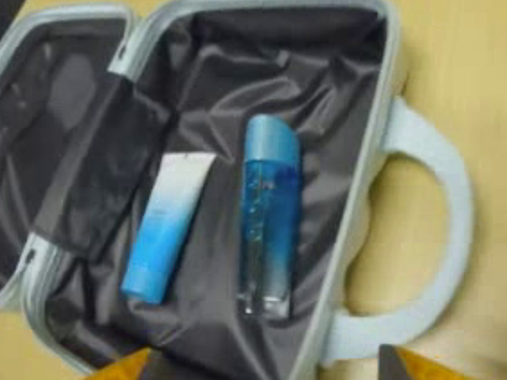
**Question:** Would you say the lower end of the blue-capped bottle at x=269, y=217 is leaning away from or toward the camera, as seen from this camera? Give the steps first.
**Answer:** Ends: lower x=263, y=318; upper x=274, y=116
Axis, upper to lower (right, down, forward): [-0.05, 0.97, -0.22]
Result: Toward the camera.

